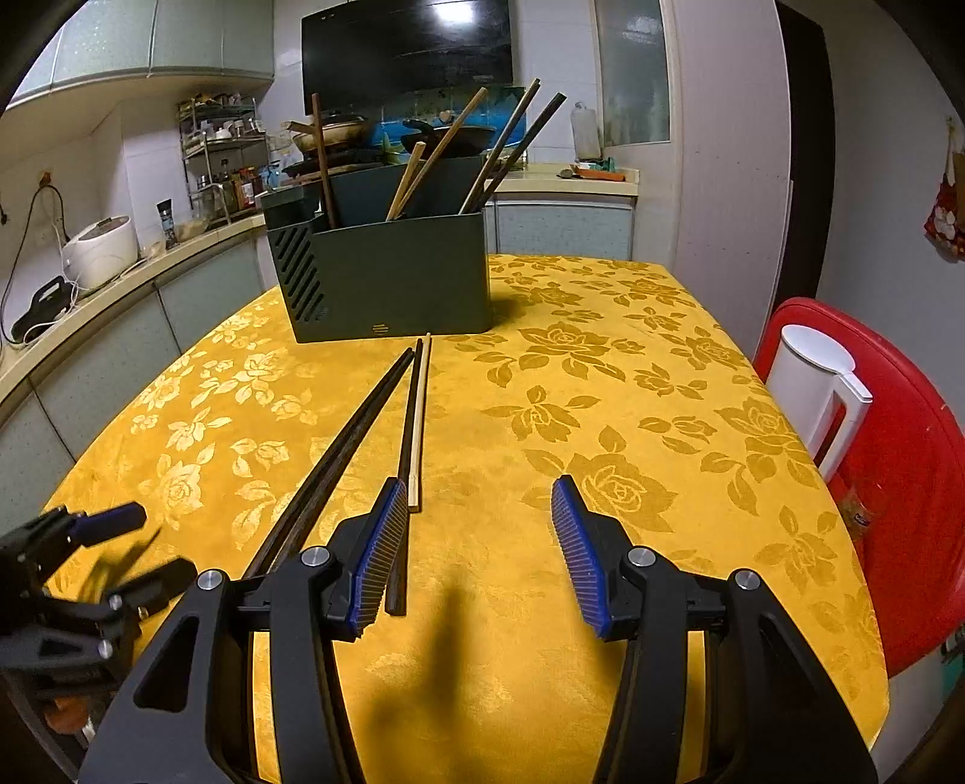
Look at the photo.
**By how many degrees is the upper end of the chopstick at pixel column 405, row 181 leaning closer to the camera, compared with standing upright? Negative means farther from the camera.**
28

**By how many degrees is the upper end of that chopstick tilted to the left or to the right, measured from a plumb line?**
Right by 26°

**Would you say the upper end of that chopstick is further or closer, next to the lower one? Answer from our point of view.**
Closer

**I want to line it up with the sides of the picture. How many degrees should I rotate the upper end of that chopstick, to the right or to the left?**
Turn it left by 22°

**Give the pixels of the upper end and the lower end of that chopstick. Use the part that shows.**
column 422, row 141 and column 389, row 222

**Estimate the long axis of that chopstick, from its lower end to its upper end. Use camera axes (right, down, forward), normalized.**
(0.43, -0.48, -0.76)

